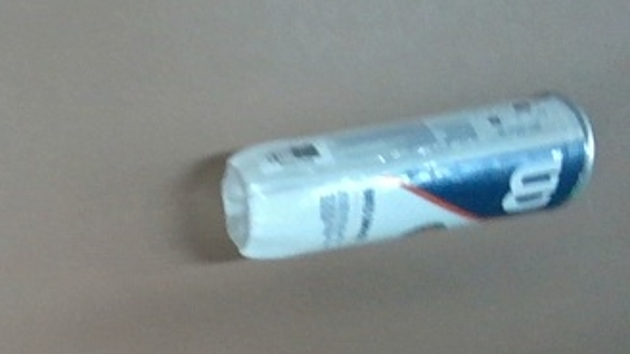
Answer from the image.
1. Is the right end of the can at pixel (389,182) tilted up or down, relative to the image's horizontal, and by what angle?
Up by 10°.
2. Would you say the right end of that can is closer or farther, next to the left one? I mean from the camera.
Farther.
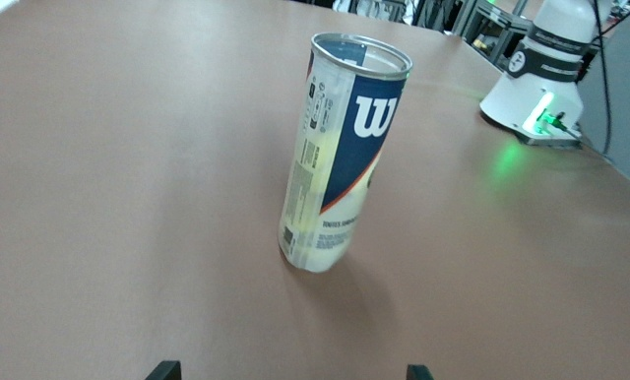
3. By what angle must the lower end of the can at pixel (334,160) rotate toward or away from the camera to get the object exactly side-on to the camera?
Turn it toward the camera by 28°.
